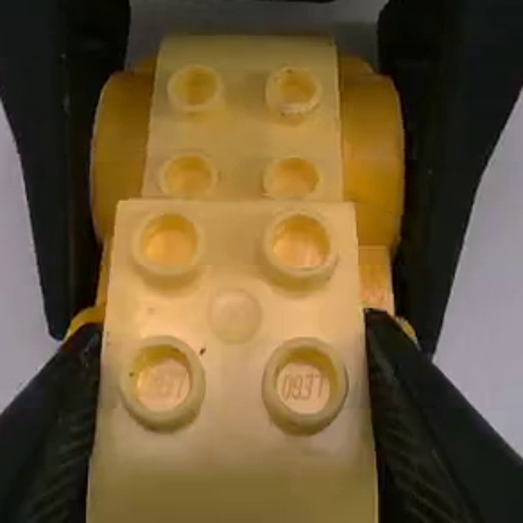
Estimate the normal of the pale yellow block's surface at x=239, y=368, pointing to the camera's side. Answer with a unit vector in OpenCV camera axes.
(0.01, -0.30, -0.95)

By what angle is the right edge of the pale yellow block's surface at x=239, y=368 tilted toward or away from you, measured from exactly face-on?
1 deg toward me

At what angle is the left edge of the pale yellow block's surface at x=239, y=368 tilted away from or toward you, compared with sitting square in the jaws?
1 deg away from me

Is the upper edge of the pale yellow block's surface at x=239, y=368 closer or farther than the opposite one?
Farther

